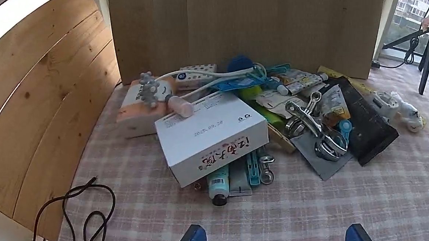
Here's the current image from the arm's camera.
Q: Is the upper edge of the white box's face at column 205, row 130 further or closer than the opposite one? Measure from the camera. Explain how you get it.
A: Normal (right, down, forward): (-0.28, -0.82, -0.49)
Result: further
